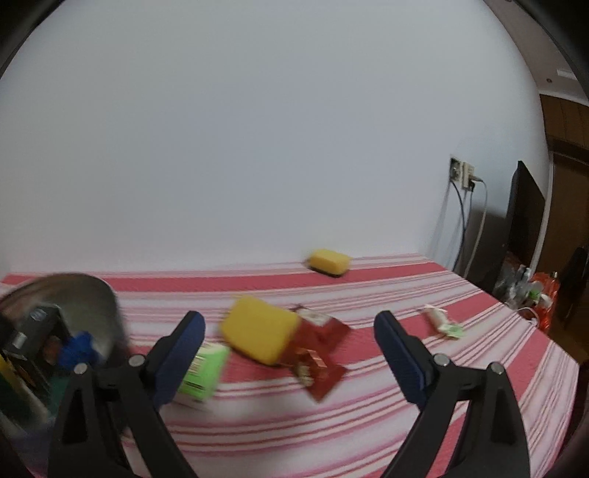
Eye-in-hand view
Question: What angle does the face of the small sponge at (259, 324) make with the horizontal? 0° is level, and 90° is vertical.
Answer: 24°

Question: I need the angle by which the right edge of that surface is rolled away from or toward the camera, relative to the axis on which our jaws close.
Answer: Toward by 11°

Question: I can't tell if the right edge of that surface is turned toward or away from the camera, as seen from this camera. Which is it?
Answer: Toward

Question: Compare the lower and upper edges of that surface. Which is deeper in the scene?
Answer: Upper

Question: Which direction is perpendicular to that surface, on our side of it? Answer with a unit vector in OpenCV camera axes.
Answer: (-0.17, -0.78, -0.60)

